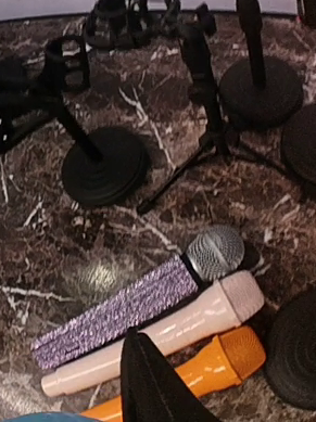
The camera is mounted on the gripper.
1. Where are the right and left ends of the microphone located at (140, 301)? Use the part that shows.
(240, 235) and (35, 358)
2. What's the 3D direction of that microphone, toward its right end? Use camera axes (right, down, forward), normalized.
(0.82, -0.56, -0.05)
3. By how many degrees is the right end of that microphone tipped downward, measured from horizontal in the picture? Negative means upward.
-31
